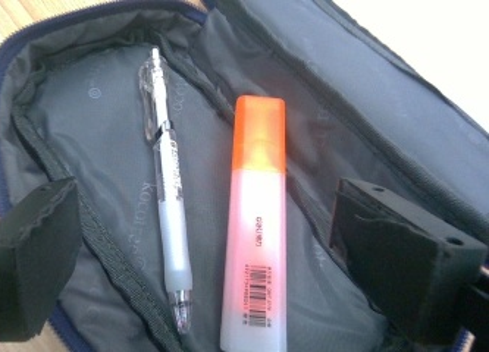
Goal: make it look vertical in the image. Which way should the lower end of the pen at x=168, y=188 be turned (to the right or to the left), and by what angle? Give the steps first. Ends: lower x=187, y=332; upper x=149, y=48
Result: Turn it left by 8°
